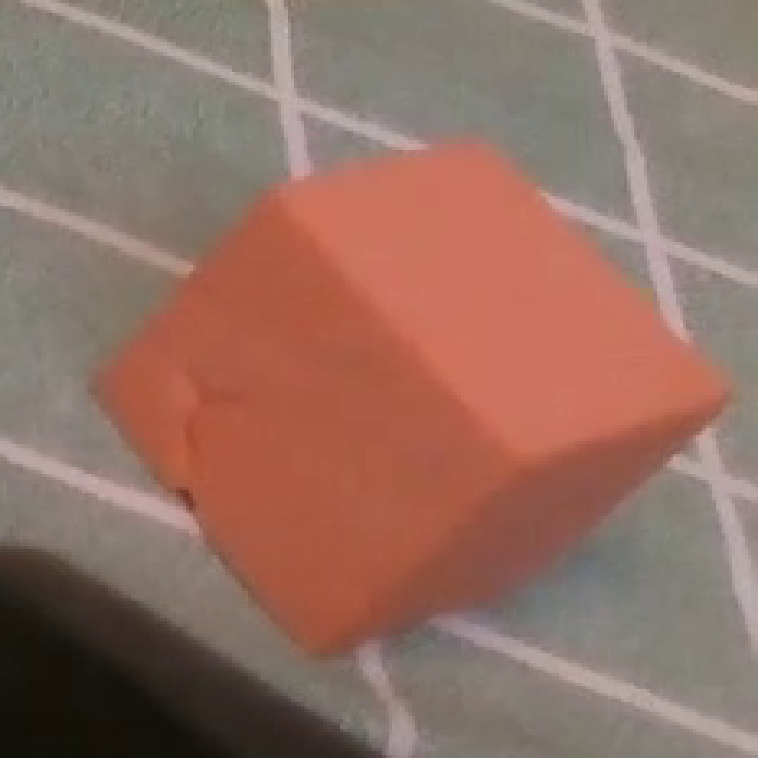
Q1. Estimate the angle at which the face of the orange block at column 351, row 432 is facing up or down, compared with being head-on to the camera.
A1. 16 degrees down

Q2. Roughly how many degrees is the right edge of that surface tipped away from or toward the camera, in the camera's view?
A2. 35 degrees toward

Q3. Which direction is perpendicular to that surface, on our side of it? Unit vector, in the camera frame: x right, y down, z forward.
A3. (-0.55, 0.22, -0.80)

